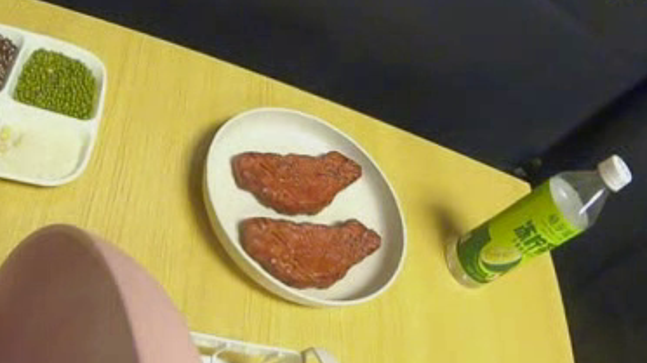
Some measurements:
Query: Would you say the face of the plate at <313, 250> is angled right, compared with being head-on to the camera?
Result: yep
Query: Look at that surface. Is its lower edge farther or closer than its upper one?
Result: closer
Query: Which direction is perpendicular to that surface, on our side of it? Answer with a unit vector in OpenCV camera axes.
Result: (0.54, -0.52, -0.66)
